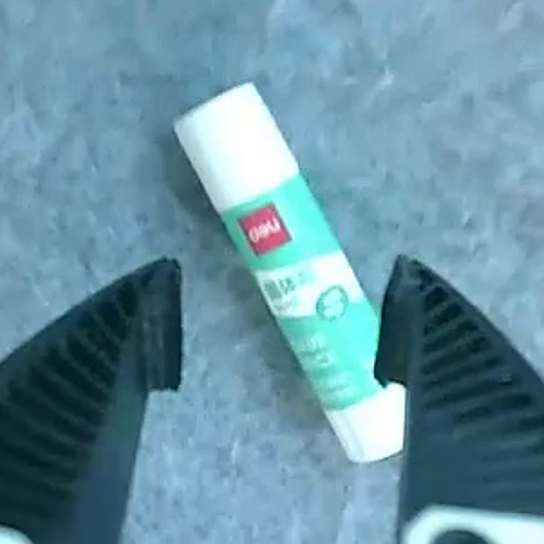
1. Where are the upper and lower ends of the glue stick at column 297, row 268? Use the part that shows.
column 212, row 98 and column 391, row 455
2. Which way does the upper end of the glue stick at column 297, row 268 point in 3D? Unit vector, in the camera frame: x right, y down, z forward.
x=-0.45, y=-0.88, z=-0.17
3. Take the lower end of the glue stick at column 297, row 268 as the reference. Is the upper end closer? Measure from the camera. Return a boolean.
true
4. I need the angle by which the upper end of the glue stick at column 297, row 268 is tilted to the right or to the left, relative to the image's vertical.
to the left by 27 degrees
